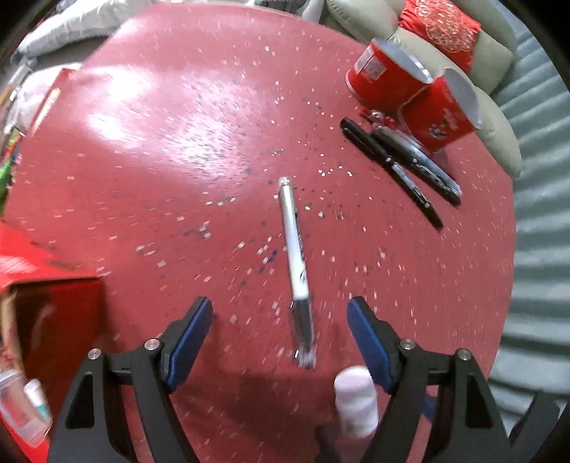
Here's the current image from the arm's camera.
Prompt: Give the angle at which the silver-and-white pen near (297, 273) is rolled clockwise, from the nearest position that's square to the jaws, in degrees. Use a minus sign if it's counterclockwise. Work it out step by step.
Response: Ends: upper (284, 177); lower (307, 369)
Axis, lower to upper (right, down, forward): [-0.12, -0.99, 0.10]
Fingers: [-0.03, -0.21, 0.98]
Result: -8

